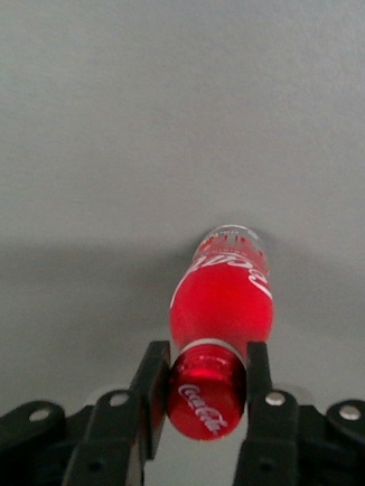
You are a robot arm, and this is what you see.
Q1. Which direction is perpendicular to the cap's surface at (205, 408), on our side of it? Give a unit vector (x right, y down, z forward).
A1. [-0.14, 0.21, -0.97]

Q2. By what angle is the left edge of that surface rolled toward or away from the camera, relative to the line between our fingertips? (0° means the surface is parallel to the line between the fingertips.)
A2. Away by 2 deg.

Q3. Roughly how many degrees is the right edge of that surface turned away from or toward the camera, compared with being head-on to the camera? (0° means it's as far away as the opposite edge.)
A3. Toward by 6 deg.

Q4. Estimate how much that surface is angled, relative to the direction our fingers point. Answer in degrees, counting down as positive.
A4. 2

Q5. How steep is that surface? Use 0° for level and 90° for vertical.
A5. 1 deg.

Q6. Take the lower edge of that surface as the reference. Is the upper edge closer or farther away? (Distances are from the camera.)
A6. Closer.

